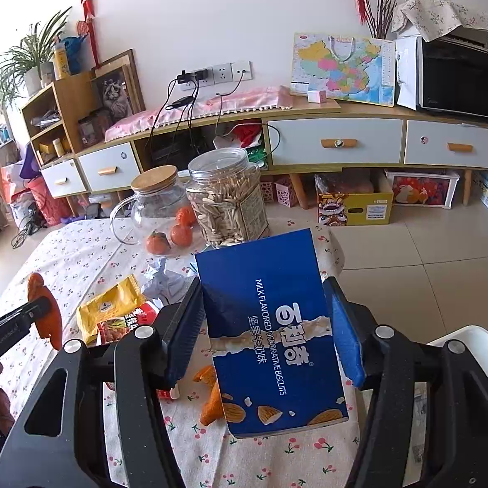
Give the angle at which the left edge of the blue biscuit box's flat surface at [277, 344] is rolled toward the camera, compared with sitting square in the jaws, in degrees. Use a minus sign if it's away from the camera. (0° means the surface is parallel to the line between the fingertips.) -8
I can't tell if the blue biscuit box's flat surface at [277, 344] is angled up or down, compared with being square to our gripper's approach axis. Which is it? Up.
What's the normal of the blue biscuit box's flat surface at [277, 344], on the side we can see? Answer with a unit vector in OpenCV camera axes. (-0.21, -0.24, -0.95)
